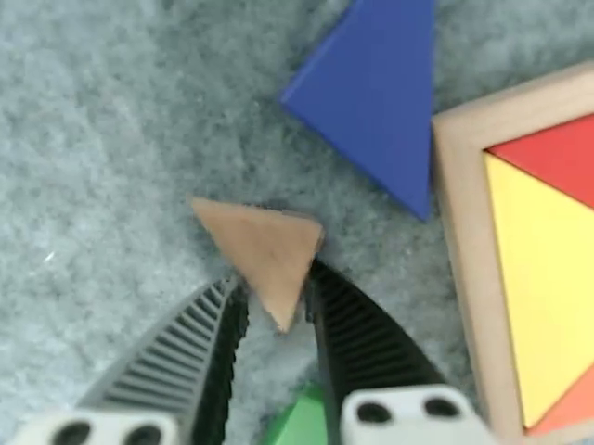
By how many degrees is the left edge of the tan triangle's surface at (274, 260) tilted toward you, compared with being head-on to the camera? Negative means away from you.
0
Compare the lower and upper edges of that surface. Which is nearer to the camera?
upper
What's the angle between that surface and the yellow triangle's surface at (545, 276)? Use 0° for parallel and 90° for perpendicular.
3°
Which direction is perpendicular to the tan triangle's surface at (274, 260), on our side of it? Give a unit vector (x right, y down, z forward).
(0.06, 0.37, -0.93)
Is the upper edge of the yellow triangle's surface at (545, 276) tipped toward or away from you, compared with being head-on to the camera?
toward
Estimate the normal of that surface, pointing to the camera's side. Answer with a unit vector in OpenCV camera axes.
(0.00, 0.38, -0.92)
